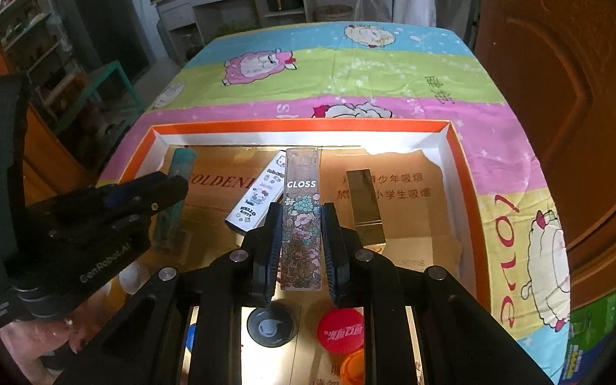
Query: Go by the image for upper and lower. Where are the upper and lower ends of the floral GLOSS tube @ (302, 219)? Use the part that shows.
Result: (301, 147) and (303, 291)
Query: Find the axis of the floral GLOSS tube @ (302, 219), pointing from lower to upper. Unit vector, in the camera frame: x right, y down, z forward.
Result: (-0.03, -0.91, 0.41)
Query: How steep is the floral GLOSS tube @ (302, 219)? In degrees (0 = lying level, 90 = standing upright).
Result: 9 deg
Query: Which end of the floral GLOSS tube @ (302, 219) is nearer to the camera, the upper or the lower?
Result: lower
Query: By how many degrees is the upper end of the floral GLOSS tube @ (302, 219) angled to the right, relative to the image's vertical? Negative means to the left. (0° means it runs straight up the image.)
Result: -1
